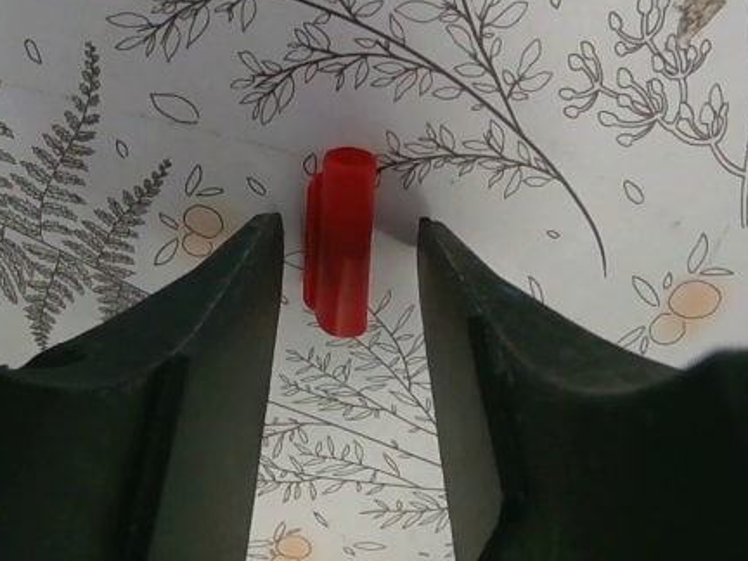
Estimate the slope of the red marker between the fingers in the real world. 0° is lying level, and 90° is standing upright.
4°
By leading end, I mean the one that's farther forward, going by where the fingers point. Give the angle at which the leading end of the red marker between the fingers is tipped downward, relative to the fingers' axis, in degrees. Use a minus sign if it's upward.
-59
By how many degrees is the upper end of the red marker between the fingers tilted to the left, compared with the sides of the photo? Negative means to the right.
-5
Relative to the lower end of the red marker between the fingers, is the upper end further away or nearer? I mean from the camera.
nearer
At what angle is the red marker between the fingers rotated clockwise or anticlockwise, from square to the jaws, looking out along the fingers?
5° clockwise
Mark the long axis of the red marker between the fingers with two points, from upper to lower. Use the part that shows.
(347, 148) and (332, 335)
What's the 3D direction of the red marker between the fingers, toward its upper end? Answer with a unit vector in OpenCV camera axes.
[0.09, -0.86, -0.50]
